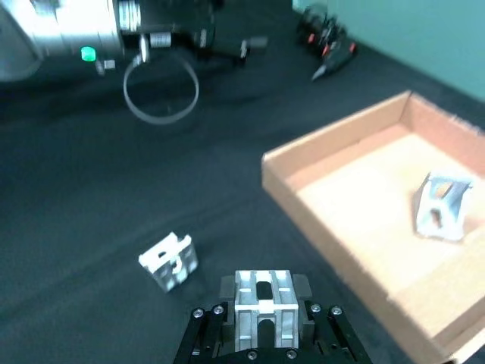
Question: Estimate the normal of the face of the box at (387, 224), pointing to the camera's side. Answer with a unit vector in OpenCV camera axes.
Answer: [-0.03, -0.66, -0.75]

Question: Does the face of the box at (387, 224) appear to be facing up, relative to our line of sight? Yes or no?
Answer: yes

